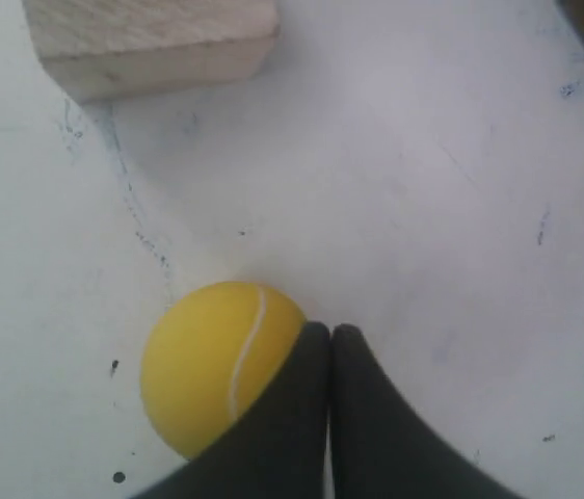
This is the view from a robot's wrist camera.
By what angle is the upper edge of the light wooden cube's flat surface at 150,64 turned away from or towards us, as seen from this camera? towards by 77 deg
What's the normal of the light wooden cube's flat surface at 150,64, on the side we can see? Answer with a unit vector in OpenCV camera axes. x=0.20, y=0.97, z=0.15
